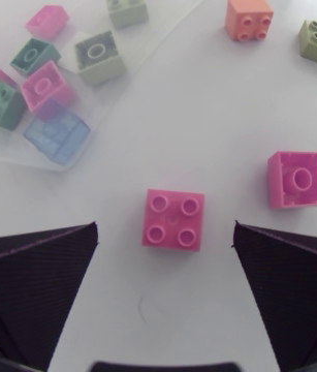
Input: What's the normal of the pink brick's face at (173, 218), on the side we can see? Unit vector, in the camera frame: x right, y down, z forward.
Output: [-0.07, -0.08, -0.99]
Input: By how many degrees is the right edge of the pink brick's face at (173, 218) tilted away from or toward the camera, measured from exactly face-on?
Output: 0°
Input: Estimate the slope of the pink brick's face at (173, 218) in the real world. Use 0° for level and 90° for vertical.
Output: 5°
